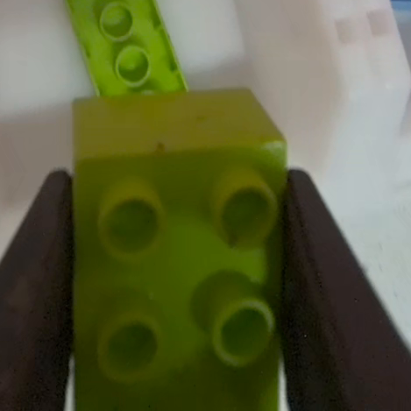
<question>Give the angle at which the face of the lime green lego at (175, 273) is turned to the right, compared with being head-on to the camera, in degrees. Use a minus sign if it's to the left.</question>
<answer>8</answer>
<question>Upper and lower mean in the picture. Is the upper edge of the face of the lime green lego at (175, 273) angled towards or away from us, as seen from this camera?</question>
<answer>towards us</answer>
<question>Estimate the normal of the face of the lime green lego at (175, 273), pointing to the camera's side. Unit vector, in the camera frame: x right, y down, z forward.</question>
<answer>[0.16, 0.47, -0.87]</answer>
